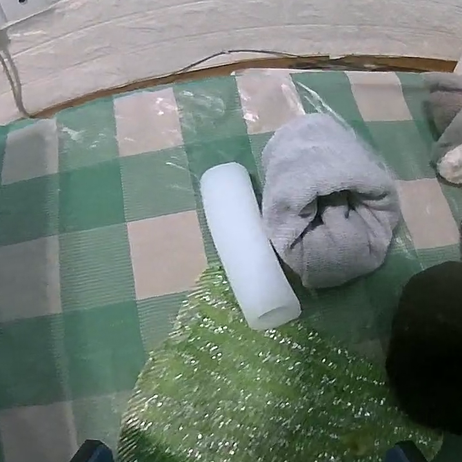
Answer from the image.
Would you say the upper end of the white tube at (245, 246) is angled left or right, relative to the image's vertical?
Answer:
Left.
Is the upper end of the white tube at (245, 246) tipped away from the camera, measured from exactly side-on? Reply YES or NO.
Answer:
YES
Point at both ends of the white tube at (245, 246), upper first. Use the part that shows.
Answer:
(216, 166) and (273, 327)
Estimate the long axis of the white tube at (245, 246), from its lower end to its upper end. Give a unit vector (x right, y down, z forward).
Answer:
(-0.28, -0.82, 0.50)
